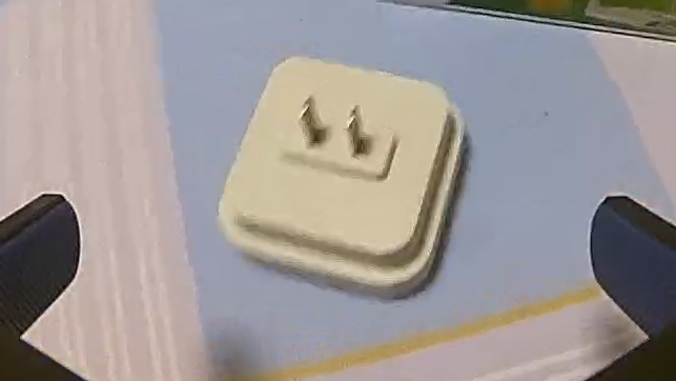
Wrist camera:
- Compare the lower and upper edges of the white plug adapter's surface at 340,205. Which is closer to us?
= the lower edge
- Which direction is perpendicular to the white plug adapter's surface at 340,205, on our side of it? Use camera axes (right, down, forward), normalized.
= (-0.10, -0.39, -0.92)
